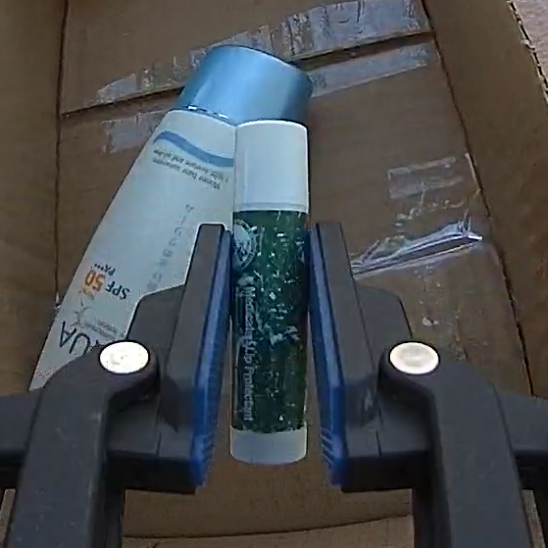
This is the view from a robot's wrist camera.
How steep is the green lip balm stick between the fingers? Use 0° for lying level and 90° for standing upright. 10 degrees
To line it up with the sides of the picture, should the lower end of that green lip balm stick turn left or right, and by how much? turn it 1 degree left
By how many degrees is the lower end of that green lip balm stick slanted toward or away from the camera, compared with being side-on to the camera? 0 degrees
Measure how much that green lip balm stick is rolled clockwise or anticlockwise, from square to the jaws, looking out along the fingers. 1 degree anticlockwise
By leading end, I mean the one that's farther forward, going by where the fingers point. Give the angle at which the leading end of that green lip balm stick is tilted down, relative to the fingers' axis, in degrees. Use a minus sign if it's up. -56
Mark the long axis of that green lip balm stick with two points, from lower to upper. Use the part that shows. [270, 464] and [267, 121]
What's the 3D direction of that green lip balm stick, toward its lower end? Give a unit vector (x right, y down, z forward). x=0.01, y=1.00, z=-0.03
